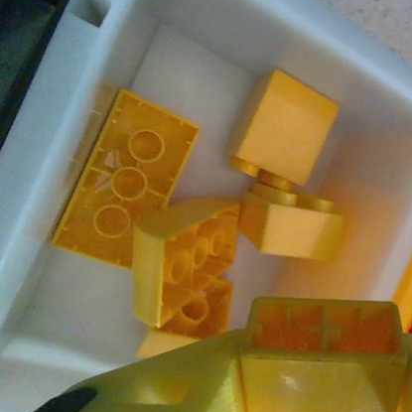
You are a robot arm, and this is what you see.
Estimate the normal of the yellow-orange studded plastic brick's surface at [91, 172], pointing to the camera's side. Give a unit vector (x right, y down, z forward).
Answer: [0.10, 0.14, -0.99]
